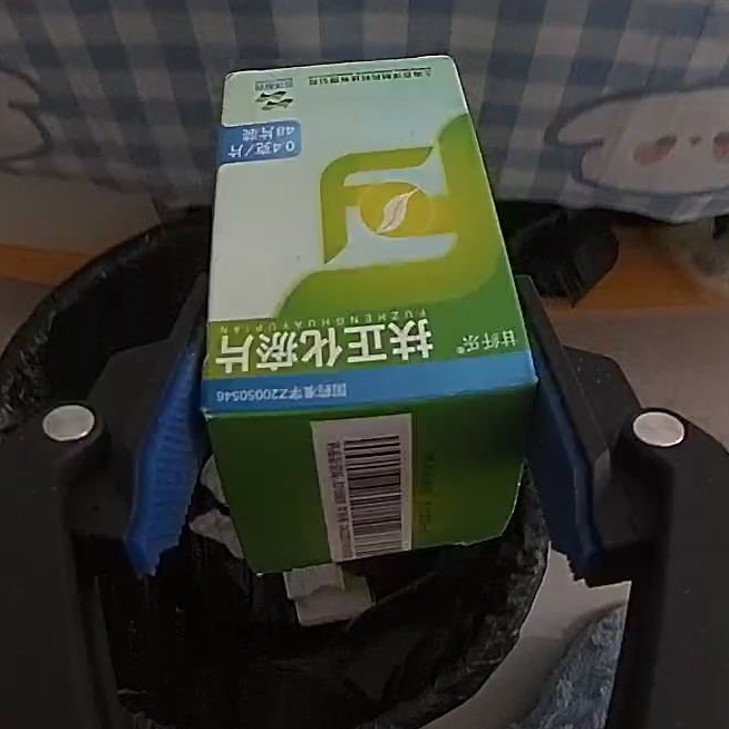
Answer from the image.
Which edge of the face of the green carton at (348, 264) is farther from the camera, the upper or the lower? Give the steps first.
Normal (right, down, forward): (-0.04, -0.43, -0.90)
Result: The upper edge.
